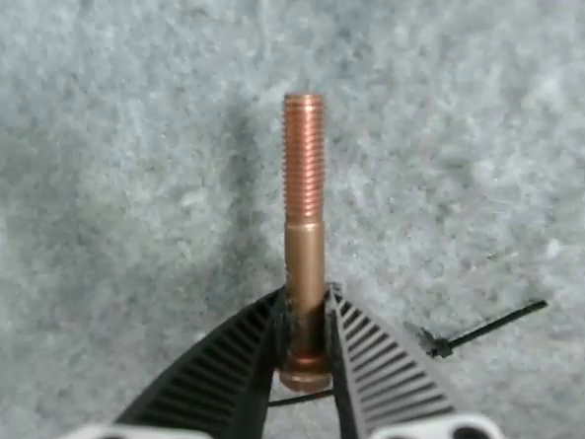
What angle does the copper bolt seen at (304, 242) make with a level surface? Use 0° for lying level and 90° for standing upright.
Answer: 1 degree
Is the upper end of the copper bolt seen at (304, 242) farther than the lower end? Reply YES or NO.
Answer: NO
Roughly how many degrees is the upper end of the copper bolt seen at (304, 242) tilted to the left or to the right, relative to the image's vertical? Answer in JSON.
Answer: {"direction": "none", "degrees": 0}
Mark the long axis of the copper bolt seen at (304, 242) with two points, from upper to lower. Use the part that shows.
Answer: (303, 94) and (305, 392)
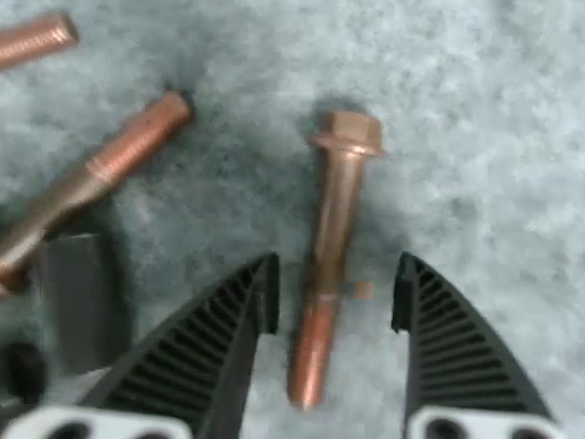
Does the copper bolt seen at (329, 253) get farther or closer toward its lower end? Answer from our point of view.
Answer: Farther
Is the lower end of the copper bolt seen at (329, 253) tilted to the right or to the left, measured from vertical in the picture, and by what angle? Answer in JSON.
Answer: {"direction": "left", "degrees": 10}
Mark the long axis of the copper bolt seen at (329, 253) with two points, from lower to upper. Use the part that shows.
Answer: (303, 409) and (354, 111)
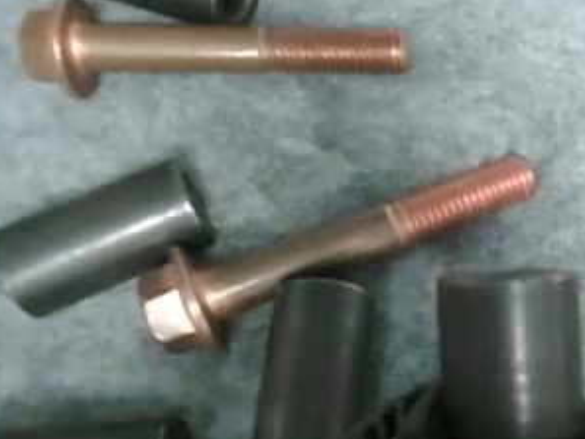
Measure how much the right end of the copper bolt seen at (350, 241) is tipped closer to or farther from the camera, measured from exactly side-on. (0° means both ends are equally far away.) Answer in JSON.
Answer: {"direction": "farther", "degrees": 4}
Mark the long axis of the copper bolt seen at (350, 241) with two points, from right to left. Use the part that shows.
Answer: (535, 171) and (144, 318)
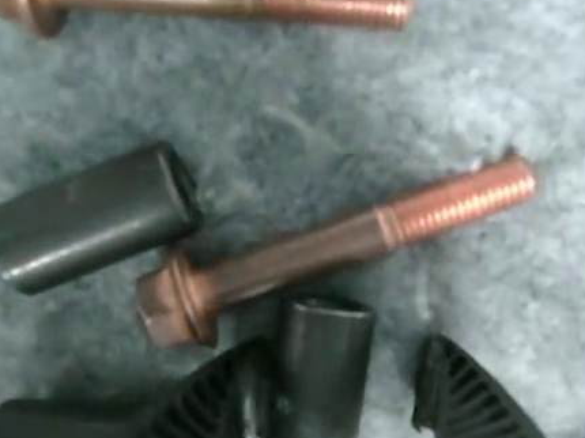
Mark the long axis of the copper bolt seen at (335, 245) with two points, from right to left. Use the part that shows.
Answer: (533, 174) and (140, 314)
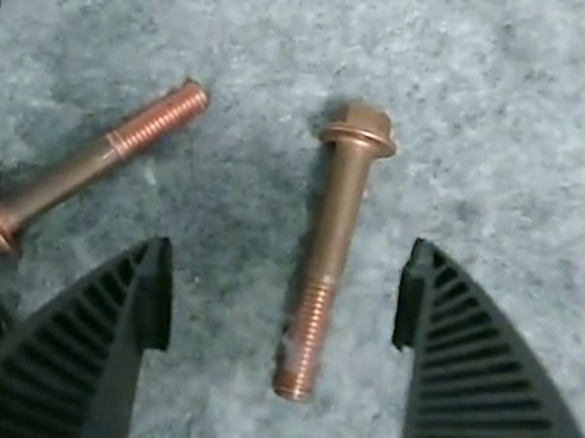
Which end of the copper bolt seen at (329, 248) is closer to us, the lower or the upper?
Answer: The lower end
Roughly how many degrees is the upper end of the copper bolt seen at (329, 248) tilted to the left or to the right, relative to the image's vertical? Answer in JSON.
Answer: {"direction": "right", "degrees": 15}
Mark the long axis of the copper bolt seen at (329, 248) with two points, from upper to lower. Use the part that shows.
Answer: (368, 106) and (288, 399)
